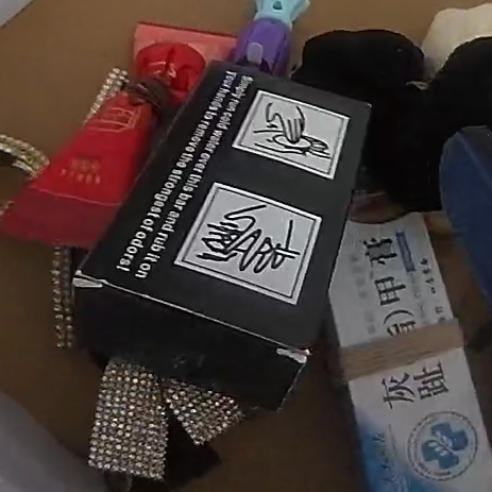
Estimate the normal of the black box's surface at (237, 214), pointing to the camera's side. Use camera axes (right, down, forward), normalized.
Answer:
(0.19, -0.53, -0.82)
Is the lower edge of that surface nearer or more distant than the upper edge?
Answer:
Nearer
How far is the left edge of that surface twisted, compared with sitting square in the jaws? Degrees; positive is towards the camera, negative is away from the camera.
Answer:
7
